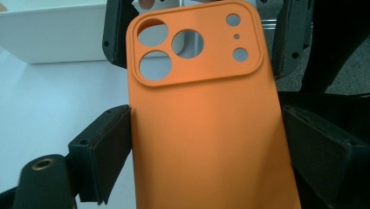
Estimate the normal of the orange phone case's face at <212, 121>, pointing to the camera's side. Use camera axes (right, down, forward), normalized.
x=-0.06, y=-0.19, z=-0.98
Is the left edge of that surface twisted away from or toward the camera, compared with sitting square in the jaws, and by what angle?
Away by 3°.
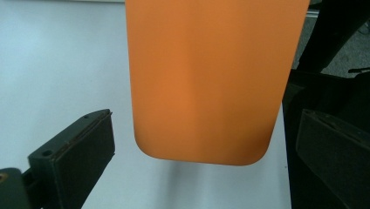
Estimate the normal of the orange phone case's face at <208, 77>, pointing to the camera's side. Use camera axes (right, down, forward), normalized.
x=-0.07, y=0.40, z=-0.91
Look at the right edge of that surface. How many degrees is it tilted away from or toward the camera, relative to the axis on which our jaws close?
Toward by 4°.
